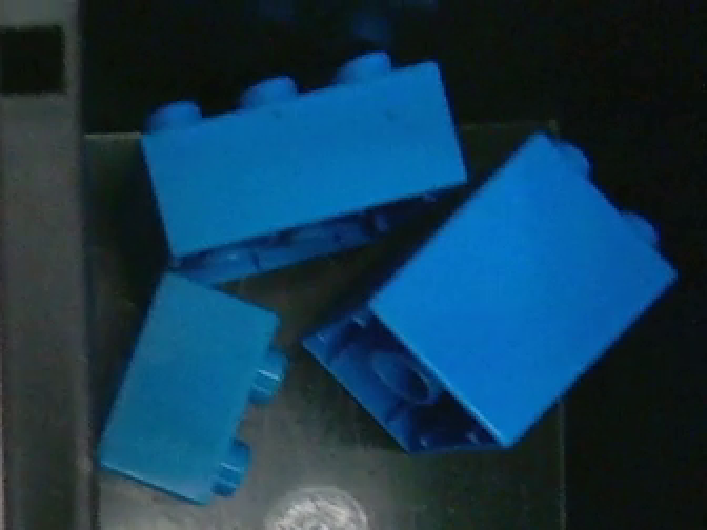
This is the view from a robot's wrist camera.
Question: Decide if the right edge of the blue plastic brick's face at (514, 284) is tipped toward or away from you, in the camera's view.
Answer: away

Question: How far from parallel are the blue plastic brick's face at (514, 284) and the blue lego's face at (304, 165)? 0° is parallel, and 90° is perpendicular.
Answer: 1 degree

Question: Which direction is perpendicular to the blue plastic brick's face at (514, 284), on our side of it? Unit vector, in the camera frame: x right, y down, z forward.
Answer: [0.35, -0.23, -0.91]

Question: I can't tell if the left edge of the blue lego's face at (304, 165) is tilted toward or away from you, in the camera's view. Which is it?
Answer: toward

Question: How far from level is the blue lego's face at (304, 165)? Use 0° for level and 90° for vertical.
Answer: 1 degree

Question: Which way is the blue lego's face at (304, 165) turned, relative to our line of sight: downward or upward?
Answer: up

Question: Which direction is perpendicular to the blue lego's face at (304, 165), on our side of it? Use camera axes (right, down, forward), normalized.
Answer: [0.37, -0.22, -0.90]

